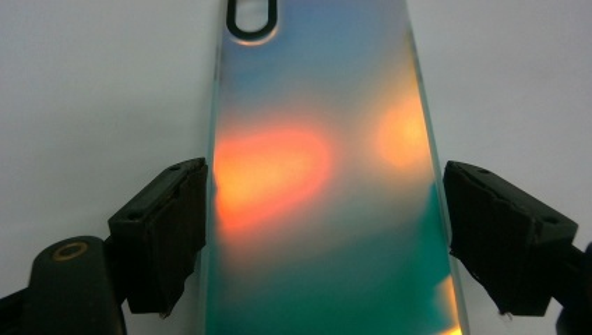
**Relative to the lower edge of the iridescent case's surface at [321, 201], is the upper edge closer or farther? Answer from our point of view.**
farther

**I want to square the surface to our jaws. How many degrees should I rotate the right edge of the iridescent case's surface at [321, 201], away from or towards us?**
turn it away from us by 2°

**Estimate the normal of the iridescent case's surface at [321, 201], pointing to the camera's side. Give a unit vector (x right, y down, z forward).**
(-0.03, -0.28, -0.96)

